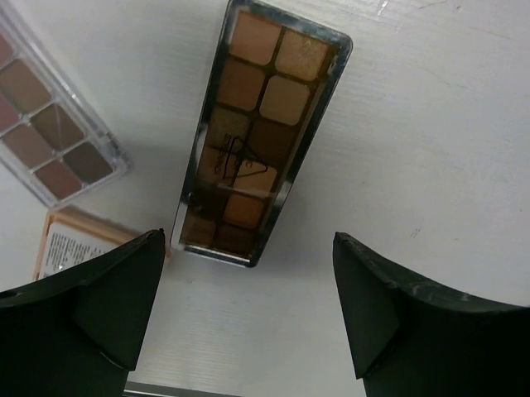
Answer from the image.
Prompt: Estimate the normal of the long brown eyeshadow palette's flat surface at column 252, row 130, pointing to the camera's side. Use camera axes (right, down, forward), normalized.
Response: x=0.00, y=0.51, z=-0.86

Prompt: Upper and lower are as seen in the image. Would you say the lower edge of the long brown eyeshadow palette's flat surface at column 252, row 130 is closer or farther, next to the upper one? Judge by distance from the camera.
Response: Farther

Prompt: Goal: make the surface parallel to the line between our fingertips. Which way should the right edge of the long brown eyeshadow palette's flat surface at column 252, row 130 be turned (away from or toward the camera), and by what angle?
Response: 0°

